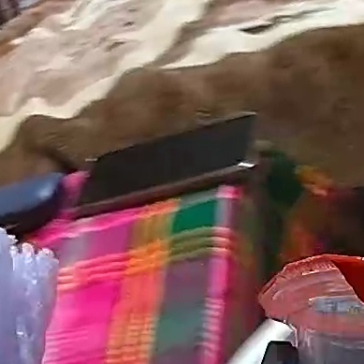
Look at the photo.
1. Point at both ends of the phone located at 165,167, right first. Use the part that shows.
262,140 and 70,197
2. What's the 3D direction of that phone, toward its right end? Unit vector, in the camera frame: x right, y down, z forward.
[0.91, -0.25, -0.33]
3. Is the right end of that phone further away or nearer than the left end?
nearer
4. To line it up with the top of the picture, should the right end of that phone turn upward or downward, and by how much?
turn it downward by 17°
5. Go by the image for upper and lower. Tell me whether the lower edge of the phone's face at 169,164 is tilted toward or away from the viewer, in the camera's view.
toward the viewer
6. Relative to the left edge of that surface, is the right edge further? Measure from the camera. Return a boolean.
false
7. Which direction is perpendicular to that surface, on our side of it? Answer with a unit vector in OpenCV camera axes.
[-0.40, -0.76, -0.52]
